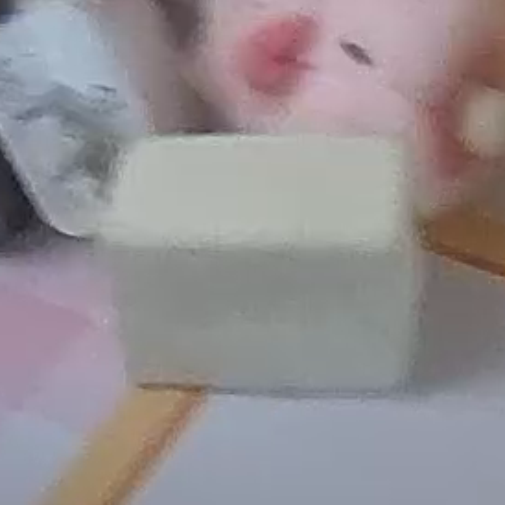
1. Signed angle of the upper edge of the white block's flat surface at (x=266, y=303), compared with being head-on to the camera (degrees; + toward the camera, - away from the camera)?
44
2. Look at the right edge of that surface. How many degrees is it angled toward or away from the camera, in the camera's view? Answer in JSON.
{"direction": "toward", "degrees": 9}
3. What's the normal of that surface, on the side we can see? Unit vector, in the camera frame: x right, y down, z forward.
[-0.12, 0.66, -0.74]
